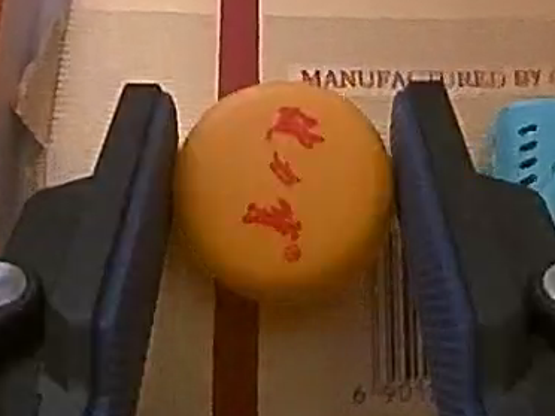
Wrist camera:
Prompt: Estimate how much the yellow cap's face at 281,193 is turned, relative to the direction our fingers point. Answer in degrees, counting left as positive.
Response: 5

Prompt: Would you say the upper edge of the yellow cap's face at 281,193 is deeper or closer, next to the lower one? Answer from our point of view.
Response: Deeper

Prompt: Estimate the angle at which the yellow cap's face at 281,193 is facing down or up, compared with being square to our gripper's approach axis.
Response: Up by 44°

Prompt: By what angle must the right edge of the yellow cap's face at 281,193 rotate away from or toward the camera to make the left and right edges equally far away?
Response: Turn it away from the camera by 3°

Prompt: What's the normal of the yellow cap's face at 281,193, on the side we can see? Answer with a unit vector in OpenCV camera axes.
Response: x=-0.06, y=-0.14, z=-0.99

